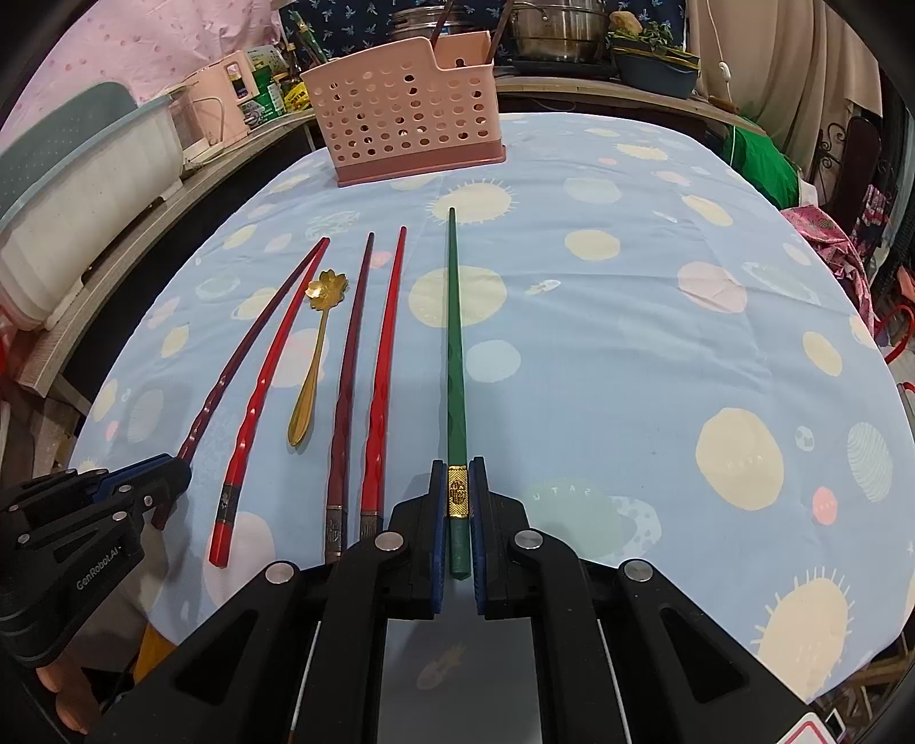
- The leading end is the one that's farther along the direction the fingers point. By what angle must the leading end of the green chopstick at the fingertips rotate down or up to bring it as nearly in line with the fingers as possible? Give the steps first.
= Ends: upper (451, 208); lower (460, 580)
Axis, lower to upper (right, down, forward): x=-0.02, y=-0.76, z=0.65
Fingers: x=0.00, y=-0.22, z=0.98
Result: turn it 36 degrees down
